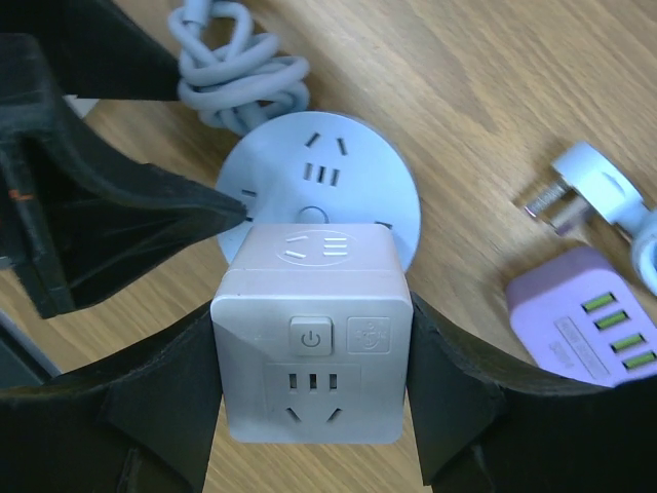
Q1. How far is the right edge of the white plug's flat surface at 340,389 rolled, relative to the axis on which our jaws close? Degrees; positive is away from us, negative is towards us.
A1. -1

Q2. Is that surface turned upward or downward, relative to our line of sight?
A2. down

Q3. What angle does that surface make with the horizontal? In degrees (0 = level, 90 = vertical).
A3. 14°

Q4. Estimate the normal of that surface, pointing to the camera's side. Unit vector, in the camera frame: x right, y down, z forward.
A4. [-0.02, 0.36, -0.93]

